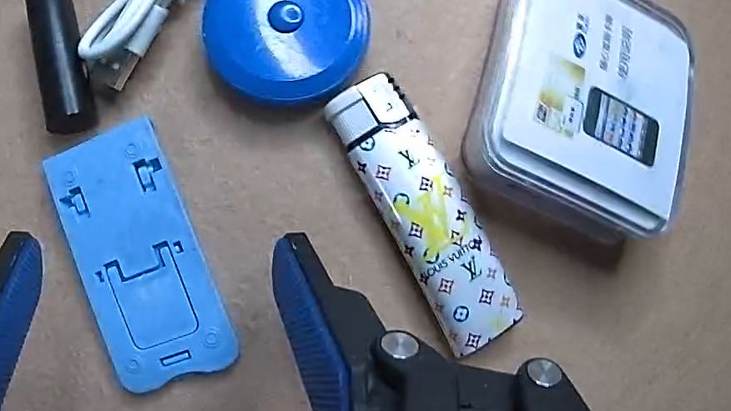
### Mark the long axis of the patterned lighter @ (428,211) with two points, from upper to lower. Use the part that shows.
(353,85) and (492,341)

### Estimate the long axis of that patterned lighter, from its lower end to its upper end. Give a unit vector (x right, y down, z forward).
x=-0.50, y=-0.87, z=0.03

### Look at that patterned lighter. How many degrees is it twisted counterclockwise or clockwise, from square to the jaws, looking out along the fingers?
counterclockwise by 31°

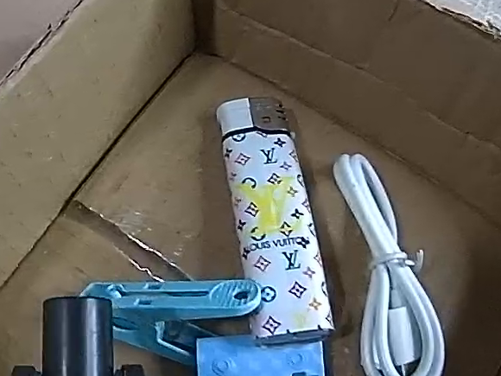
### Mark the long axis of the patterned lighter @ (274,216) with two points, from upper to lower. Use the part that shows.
(243,96) and (298,337)

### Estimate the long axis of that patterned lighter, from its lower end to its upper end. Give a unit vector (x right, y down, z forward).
x=-0.18, y=-0.83, z=0.53

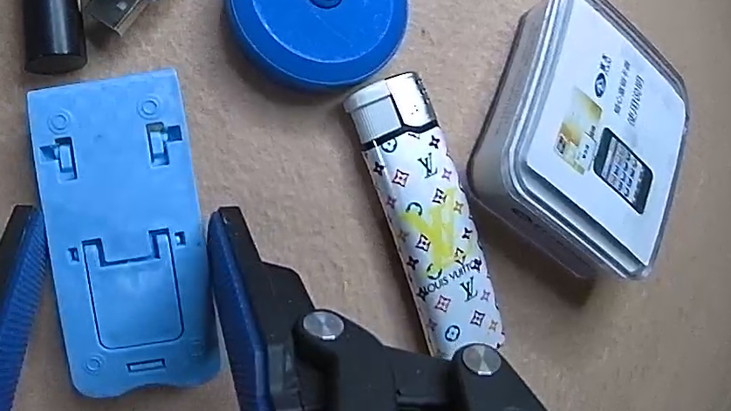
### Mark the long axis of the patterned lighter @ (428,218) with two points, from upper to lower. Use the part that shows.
(376,78) and (468,360)

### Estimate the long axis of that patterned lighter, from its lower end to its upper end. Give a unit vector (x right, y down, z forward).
x=-0.35, y=-0.93, z=-0.10

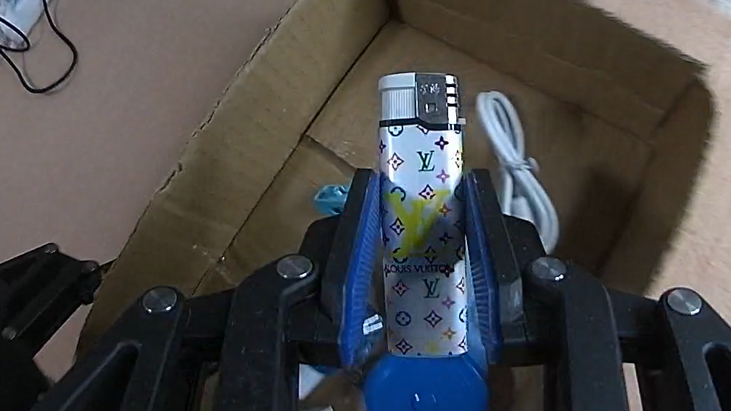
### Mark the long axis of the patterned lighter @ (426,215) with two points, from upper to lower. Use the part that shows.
(420,72) and (432,357)

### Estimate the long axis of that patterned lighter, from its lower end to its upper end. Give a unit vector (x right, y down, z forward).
x=-0.02, y=-1.00, z=0.01

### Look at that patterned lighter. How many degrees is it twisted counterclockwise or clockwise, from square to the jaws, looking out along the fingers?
counterclockwise by 3°

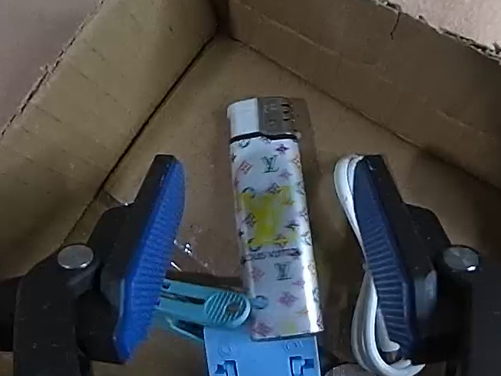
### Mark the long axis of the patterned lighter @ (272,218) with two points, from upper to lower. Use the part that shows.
(256,98) and (289,337)

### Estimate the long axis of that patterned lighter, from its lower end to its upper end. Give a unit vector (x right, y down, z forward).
x=-0.11, y=-0.96, z=0.27

